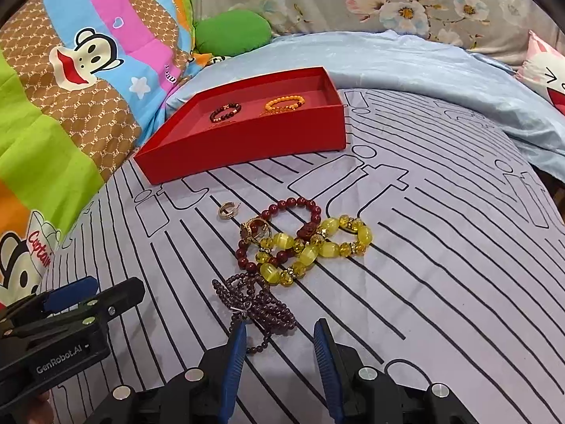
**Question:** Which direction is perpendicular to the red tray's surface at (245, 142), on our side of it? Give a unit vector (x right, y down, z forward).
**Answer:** x=-0.04, y=0.73, z=-0.69

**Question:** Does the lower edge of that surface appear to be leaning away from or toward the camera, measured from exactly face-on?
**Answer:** away from the camera

